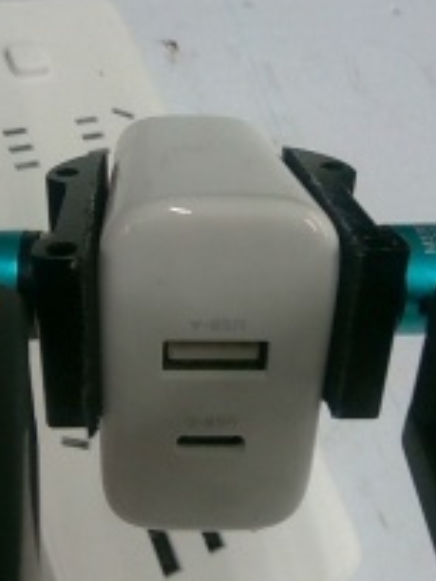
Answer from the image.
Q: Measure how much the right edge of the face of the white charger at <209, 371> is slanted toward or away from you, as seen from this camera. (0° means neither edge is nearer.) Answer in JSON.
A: {"direction": "away", "degrees": 6}
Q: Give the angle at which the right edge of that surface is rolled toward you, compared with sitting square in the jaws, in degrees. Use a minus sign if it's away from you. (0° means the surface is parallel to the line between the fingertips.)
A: 1
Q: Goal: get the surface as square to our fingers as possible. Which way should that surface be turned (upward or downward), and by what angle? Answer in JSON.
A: {"turn": "up", "degrees": 2}
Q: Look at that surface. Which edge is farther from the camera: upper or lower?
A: The lower edge
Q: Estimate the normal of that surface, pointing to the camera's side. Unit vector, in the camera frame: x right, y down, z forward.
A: (0.10, 0.41, -0.91)
